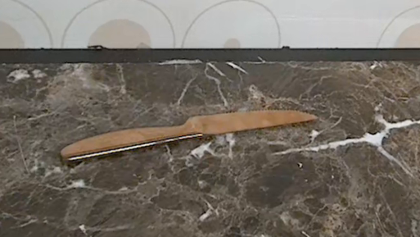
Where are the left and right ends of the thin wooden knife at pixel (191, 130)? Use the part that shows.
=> (60, 151) and (314, 110)
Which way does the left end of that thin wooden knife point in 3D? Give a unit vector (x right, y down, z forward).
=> x=-0.93, y=0.13, z=-0.35
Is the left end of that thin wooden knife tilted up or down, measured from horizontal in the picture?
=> down
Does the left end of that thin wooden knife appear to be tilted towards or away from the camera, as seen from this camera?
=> towards
